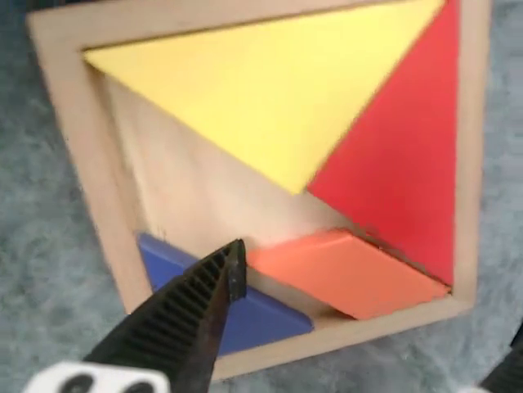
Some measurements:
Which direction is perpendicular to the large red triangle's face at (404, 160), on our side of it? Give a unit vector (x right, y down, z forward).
(0.16, 0.31, -0.94)
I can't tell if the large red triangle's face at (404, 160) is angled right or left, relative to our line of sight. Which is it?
right
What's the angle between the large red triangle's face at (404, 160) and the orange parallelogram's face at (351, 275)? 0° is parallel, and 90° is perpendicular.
3 deg
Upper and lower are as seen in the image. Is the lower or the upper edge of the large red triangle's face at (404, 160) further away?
lower
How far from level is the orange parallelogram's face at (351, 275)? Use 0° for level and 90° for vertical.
2 deg
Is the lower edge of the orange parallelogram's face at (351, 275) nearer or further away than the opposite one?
further away
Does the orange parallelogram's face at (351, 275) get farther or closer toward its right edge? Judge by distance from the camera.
farther
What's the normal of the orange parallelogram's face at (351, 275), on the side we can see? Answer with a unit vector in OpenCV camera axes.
(0.14, 0.35, -0.93)
